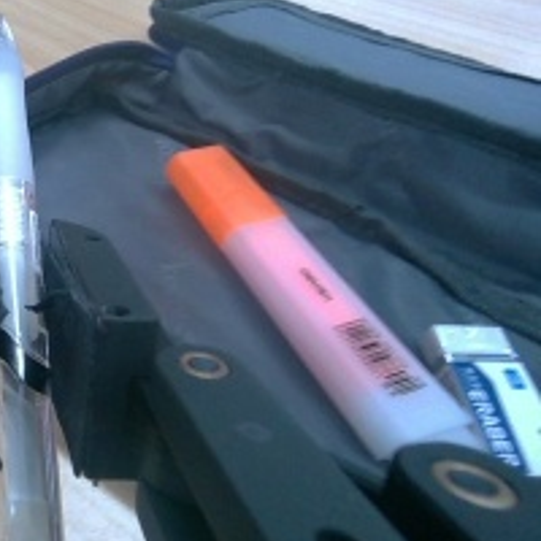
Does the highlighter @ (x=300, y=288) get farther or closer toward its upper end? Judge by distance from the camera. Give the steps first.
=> Ends: upper (x=191, y=144); lower (x=434, y=464)
Axis, lower to upper (right, down, forward): (-0.49, -0.76, 0.42)
Result: farther
